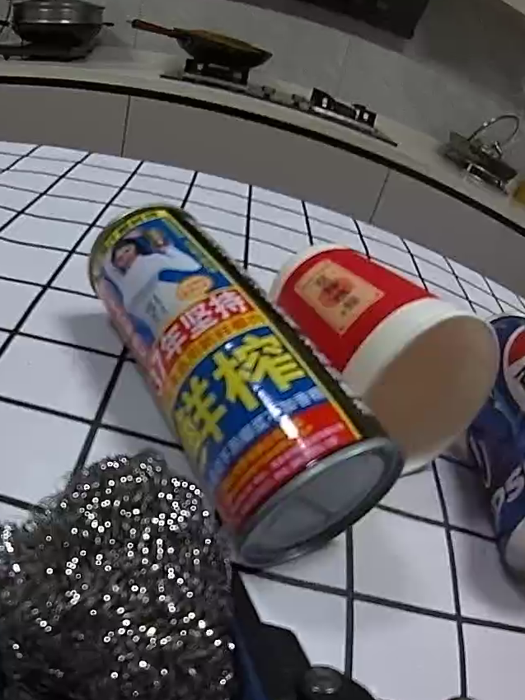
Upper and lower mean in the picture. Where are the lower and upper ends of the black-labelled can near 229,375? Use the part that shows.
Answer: 329,539 and 117,218
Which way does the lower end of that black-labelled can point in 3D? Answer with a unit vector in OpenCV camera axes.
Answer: (0.49, 0.65, -0.58)
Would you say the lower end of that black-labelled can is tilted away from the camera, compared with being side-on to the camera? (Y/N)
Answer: N
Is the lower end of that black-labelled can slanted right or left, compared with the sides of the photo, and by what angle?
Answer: right by 34°
